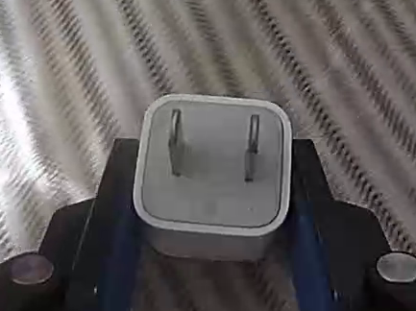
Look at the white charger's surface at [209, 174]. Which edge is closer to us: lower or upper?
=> lower
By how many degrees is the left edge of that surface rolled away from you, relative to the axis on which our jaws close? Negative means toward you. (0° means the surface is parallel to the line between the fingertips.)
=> -1
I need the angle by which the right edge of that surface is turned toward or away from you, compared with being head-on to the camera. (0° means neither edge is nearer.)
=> 2 degrees away
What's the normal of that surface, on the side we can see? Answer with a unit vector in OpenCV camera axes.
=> (0.02, -0.29, -0.96)
